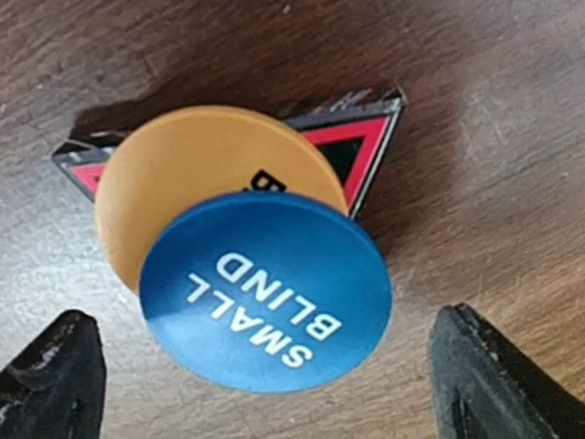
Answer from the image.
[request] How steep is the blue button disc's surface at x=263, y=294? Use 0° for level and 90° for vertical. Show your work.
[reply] Normal (right, down, forward): x=-0.01, y=0.44, z=-0.90
Up: x=-0.02, y=0.50, z=-0.86
Result: 4°.
